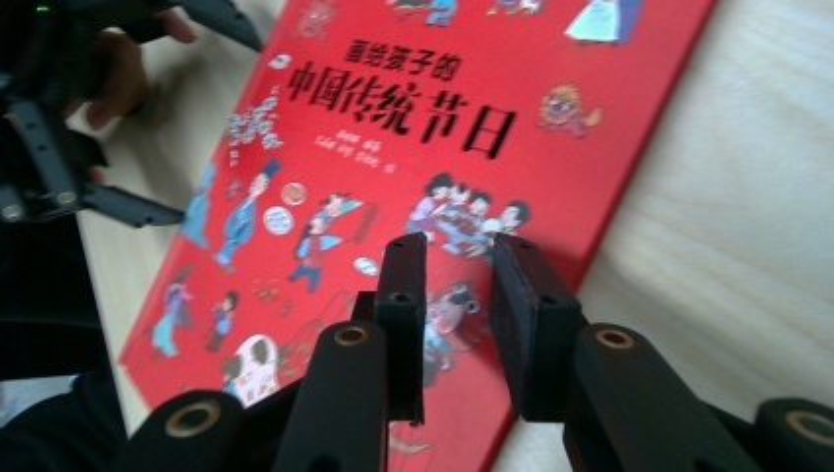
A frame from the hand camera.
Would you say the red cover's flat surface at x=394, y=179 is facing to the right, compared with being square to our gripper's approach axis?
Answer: nope
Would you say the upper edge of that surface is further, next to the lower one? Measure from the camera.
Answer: yep
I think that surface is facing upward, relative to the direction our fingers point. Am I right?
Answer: yep
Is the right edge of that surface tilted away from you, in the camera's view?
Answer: nope
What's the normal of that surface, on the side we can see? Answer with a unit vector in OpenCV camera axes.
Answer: (-0.50, -0.23, -0.84)
